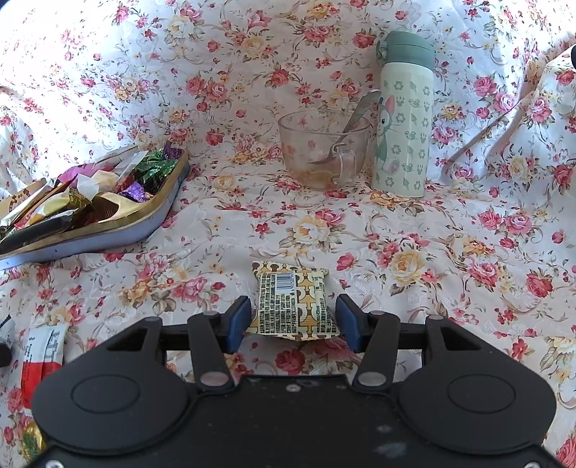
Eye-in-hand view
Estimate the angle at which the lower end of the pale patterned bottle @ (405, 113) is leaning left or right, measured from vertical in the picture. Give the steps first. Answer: Ends: lower (396, 195); upper (408, 32)
Result: 4 degrees left
